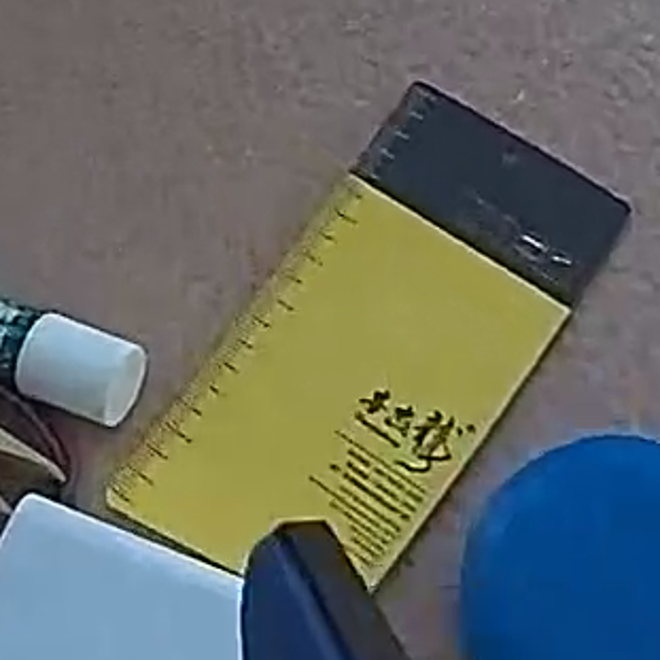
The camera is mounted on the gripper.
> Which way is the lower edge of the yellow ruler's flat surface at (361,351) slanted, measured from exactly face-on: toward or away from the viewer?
toward
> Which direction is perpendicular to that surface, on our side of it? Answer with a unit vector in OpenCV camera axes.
[-0.11, -0.36, -0.93]
